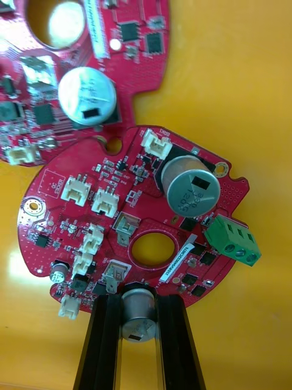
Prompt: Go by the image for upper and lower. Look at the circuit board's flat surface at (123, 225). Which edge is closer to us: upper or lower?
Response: Upper

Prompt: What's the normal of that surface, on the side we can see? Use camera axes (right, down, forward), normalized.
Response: x=0.08, y=0.40, z=-0.91

